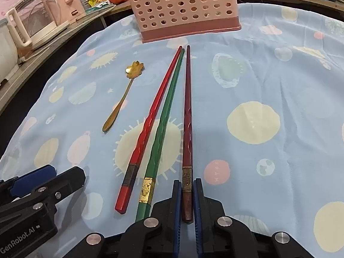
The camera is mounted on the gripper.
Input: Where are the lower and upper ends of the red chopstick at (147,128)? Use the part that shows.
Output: (119,212) and (181,46)
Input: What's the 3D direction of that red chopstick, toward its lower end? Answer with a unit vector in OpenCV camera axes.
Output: x=-0.21, y=0.77, z=-0.60
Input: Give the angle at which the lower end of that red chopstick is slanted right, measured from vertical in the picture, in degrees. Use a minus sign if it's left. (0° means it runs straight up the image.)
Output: -20
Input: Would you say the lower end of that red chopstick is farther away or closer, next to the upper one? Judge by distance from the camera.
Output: closer
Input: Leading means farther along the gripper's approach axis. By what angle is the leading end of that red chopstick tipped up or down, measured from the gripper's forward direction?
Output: up by 40 deg
